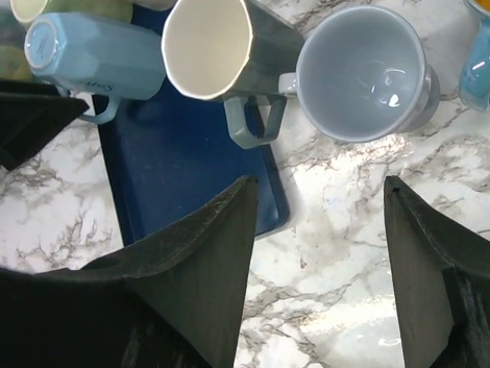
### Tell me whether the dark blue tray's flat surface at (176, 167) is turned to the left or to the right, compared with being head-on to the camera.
to the left

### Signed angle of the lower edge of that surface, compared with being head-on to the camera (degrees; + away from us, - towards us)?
1

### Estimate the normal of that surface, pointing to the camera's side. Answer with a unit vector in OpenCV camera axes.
(-0.61, 0.05, -0.79)

